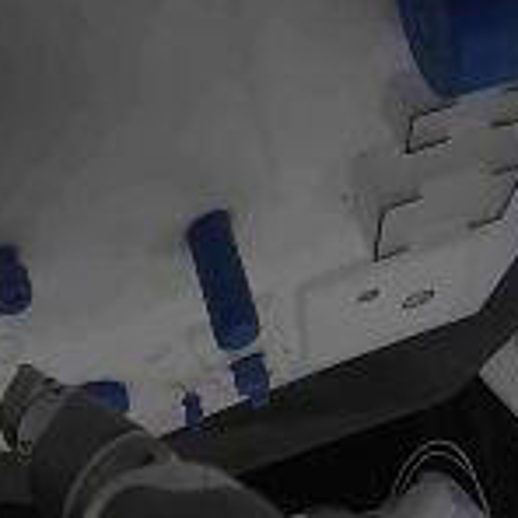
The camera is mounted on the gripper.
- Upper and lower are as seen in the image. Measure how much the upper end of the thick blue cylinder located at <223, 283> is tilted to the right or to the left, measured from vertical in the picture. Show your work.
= Ends: upper <201, 217>; lower <243, 349>
Result: To the left by 17 deg
